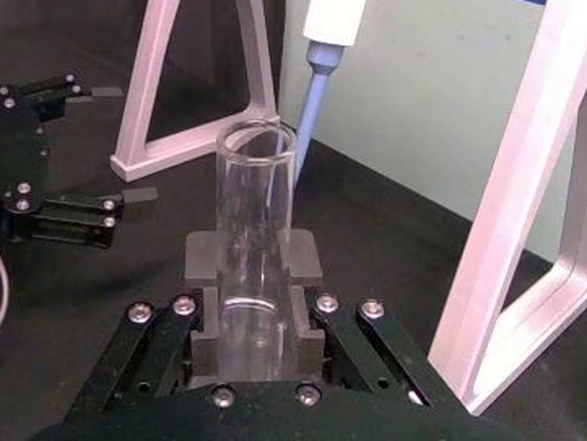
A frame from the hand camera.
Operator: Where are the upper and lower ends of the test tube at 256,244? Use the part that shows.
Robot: 257,121 and 254,381
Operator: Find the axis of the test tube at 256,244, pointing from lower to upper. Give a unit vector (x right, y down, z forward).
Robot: (0.04, -0.90, -0.44)
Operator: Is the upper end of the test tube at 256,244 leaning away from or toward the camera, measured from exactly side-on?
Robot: toward the camera
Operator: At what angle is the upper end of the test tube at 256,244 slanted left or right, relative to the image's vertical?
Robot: 1° right
